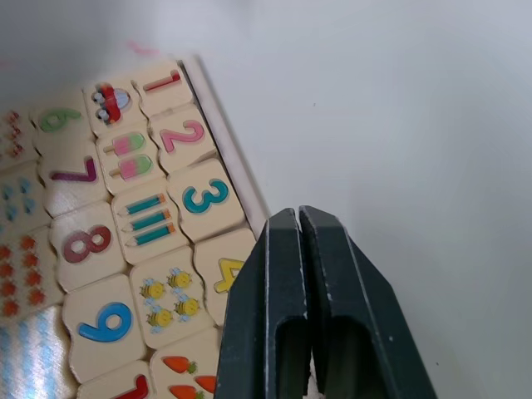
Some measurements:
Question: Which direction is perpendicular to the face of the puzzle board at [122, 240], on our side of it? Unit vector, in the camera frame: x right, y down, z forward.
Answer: x=0.00, y=-0.40, z=-0.92

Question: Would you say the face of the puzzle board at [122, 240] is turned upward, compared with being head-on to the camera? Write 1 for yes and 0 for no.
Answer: 1

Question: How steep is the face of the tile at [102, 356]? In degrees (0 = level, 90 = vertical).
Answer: 1 degree

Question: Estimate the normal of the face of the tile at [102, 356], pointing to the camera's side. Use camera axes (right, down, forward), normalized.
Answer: x=0.01, y=-0.39, z=-0.92

